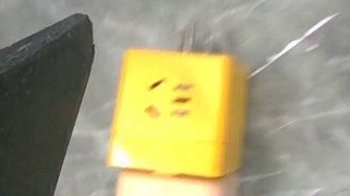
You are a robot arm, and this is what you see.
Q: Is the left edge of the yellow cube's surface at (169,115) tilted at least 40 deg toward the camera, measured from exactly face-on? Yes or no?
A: no
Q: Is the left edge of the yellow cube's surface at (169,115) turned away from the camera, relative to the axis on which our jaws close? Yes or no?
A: yes
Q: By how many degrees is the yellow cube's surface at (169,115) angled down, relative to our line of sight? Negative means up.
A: 0
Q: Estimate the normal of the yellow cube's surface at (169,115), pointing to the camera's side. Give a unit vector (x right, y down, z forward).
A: x=-0.30, y=-0.04, z=-0.95
